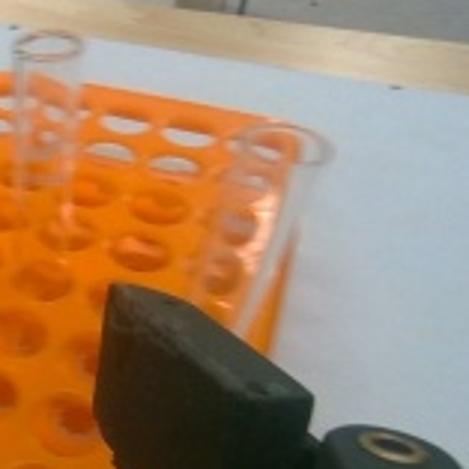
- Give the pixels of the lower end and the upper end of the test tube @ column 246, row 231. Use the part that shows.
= column 224, row 333 and column 271, row 123
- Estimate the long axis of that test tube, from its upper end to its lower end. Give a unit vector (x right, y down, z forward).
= [-0.11, 0.61, -0.79]
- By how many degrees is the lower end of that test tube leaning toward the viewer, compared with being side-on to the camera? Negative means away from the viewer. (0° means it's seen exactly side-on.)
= 54
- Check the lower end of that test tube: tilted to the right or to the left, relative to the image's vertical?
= Left
